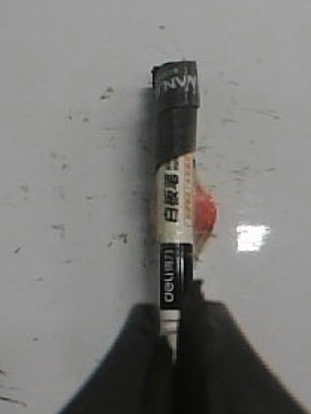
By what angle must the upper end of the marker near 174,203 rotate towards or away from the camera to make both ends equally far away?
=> Turn it 11 degrees towards the camera.
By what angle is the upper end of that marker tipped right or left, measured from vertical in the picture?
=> 0 degrees.
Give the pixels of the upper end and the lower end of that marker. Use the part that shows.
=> 175,61 and 173,347
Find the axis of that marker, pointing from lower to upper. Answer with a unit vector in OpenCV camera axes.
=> (0.01, -0.98, 0.17)
